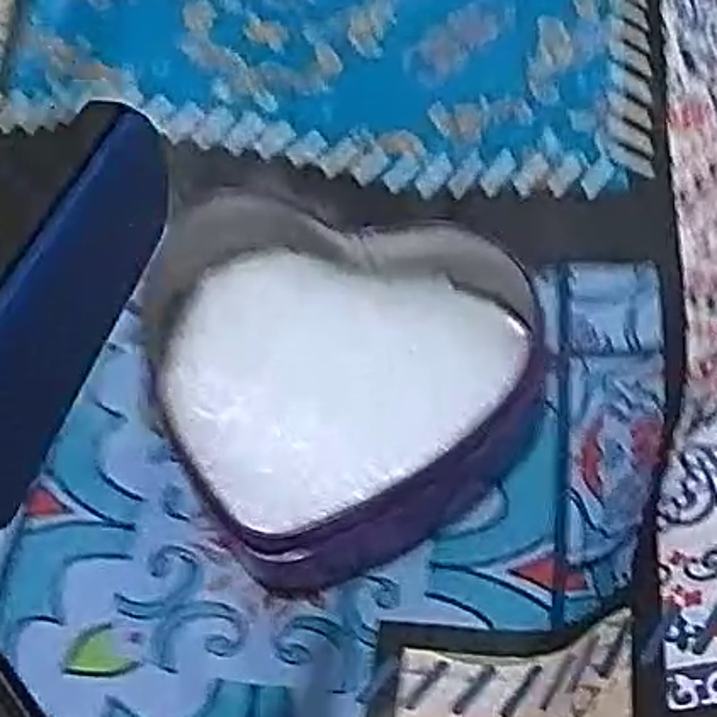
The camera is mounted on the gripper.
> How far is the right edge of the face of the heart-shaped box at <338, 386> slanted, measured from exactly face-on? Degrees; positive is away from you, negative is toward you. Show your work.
Normal (right, down, forward): [-0.16, -0.58, -0.80]
Result: -12
